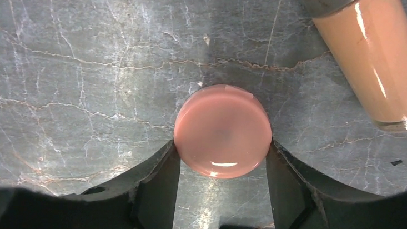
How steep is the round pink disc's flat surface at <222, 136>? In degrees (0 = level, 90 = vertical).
10°
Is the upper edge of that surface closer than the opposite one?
yes
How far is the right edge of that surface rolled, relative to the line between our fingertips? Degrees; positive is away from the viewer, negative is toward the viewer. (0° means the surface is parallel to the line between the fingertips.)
2
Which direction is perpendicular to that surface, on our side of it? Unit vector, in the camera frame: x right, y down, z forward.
(-0.06, 0.28, -0.96)
